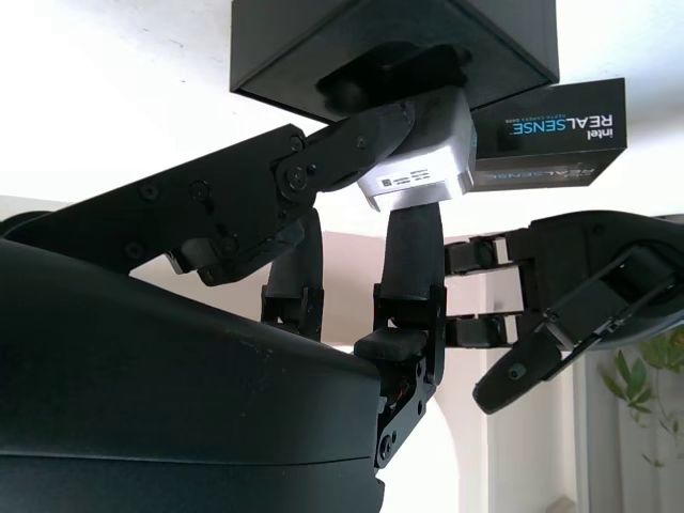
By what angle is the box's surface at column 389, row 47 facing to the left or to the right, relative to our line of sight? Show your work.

Normal (right, down, forward): (0.01, 1.00, -0.09)
Result: 4° to the right

